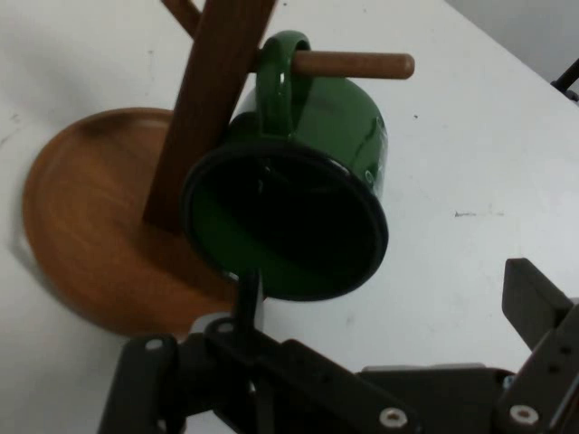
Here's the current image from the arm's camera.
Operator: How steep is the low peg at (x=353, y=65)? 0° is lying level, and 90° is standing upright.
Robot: 31 degrees
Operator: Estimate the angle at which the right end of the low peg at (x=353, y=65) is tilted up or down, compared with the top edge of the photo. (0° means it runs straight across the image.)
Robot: 2 degrees down
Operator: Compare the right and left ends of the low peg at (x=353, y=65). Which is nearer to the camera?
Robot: the right end
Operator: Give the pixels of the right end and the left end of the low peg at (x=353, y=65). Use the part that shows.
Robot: (x=414, y=67) and (x=292, y=62)
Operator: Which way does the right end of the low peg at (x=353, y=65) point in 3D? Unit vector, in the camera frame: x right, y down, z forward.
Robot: x=0.95, y=0.12, z=-0.29
